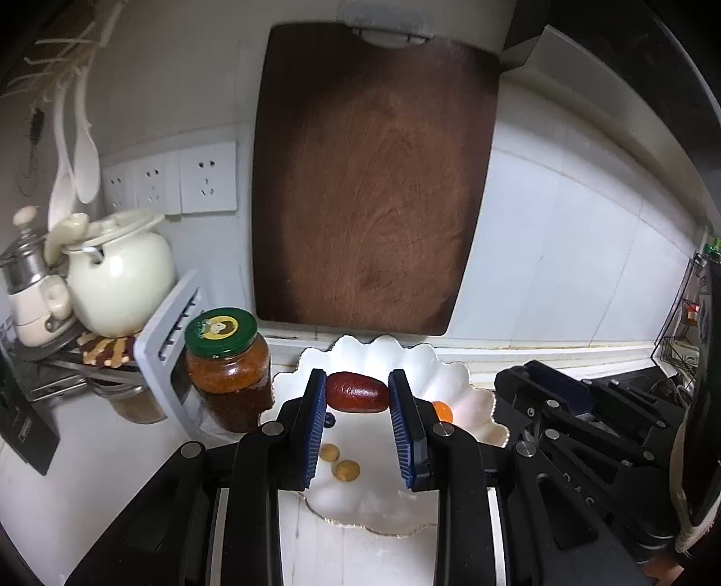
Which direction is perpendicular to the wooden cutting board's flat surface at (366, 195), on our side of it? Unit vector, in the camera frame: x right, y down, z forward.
x=0.02, y=0.47, z=-0.88
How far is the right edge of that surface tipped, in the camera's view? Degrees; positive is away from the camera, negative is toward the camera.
2
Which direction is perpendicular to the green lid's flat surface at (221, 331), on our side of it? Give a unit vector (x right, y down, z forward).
x=0.11, y=-0.86, z=-0.50
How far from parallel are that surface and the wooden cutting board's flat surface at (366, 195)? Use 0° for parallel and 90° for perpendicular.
88°
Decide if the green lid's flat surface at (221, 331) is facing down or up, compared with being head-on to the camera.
Up
